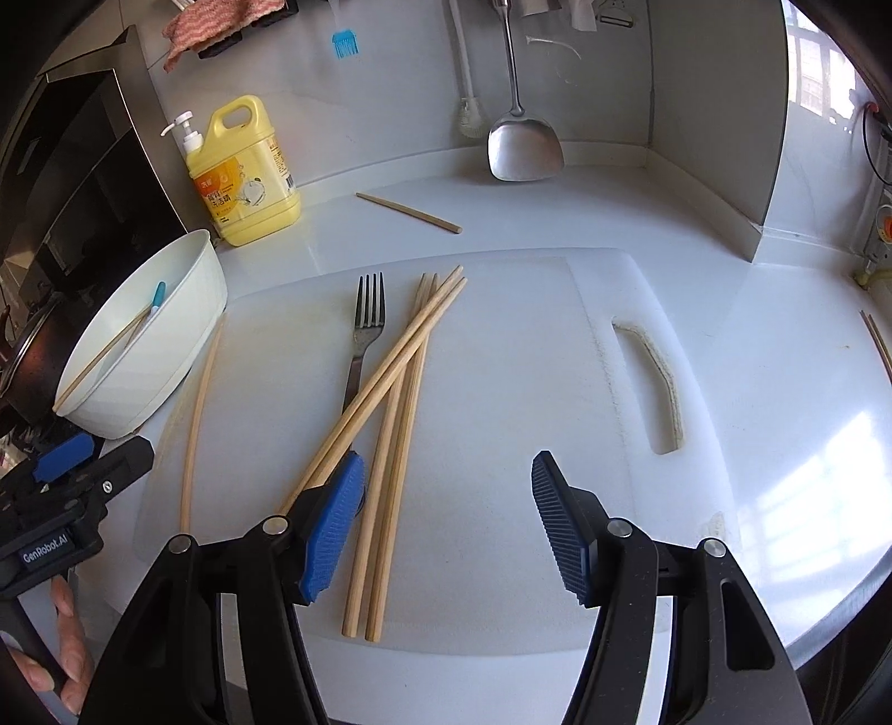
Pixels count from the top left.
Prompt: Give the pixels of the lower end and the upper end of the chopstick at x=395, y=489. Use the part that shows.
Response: x=373, y=642 and x=422, y=334

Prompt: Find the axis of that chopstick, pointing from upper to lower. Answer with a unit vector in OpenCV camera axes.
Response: x=-0.10, y=0.78, z=-0.62

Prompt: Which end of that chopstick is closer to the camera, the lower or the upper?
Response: Lower.

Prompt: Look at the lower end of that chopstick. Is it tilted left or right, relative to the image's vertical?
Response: Left.

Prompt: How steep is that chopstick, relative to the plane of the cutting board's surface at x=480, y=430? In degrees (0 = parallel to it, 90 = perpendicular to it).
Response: 1 deg.

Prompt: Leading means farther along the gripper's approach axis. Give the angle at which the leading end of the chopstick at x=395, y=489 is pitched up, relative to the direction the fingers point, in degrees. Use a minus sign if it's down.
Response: 40

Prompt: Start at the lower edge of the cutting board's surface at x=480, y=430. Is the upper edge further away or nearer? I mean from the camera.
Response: Further away.

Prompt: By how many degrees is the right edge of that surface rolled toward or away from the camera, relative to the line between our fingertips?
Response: Toward by 9 deg.

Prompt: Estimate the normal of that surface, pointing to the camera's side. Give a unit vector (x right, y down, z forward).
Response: x=-0.16, y=-0.63, z=-0.76

